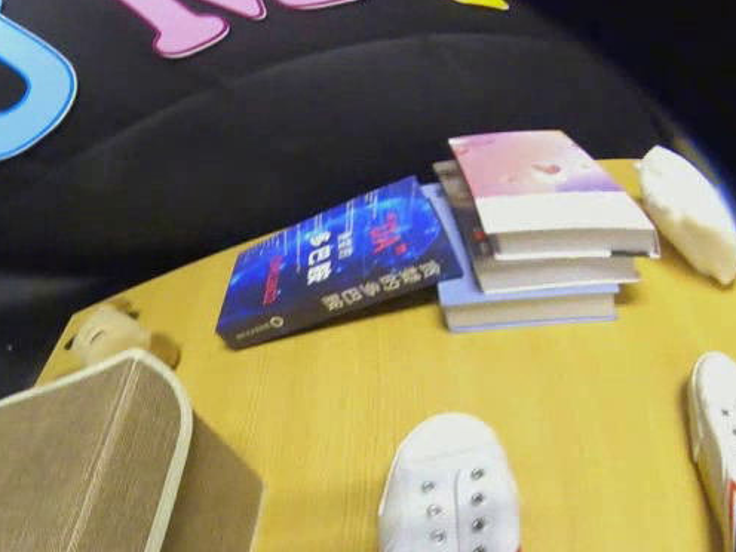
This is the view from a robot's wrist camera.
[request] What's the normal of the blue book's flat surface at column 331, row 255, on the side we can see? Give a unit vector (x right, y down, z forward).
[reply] (-0.48, -0.71, -0.52)
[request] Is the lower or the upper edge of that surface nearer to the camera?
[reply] Lower
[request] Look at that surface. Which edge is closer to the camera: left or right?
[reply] Right
